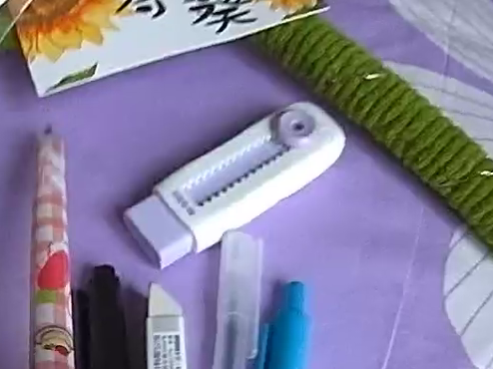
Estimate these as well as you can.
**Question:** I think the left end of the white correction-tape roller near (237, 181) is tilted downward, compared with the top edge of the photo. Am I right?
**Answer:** Yep

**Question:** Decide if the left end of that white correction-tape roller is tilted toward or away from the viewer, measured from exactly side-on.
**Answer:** Toward

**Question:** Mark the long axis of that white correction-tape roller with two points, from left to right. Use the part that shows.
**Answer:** (139, 243) and (335, 119)

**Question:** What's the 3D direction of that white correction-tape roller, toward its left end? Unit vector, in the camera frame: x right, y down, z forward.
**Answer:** (-0.78, 0.50, -0.37)

